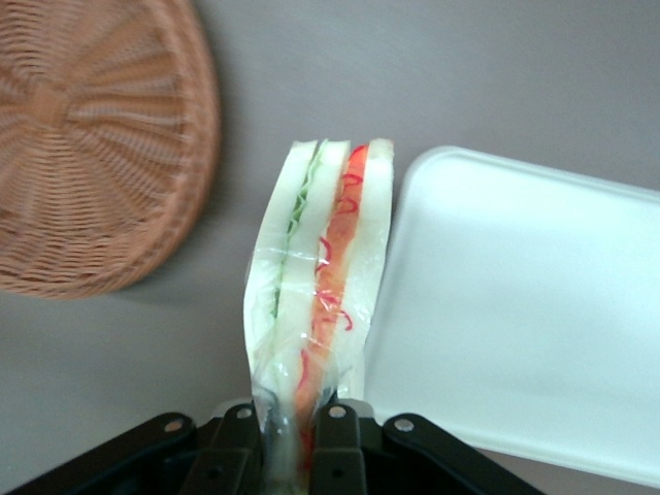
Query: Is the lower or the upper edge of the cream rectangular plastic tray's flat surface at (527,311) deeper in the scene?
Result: lower
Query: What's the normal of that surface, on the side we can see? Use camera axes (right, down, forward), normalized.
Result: [-0.08, 0.29, -0.96]
